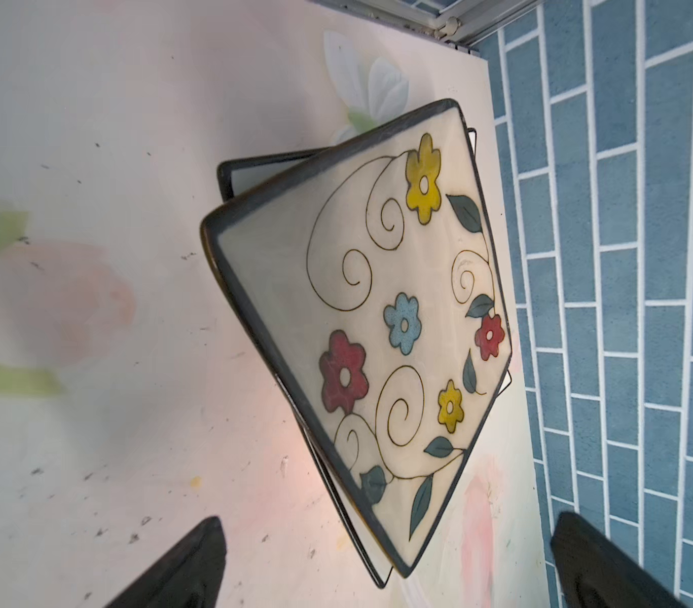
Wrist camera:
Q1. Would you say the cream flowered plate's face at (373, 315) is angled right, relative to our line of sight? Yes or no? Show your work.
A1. Normal (right, down, forward): [0.70, -0.03, -0.72]
Result: Yes

